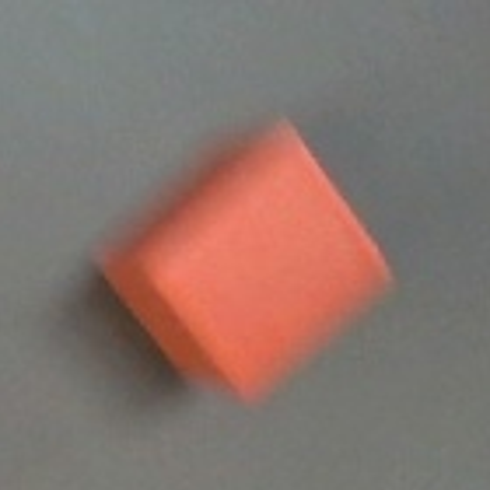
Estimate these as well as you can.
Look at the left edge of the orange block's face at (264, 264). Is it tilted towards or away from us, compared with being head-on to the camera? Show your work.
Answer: Normal (right, down, forward): [0.36, 0.05, -0.93]
Result: towards
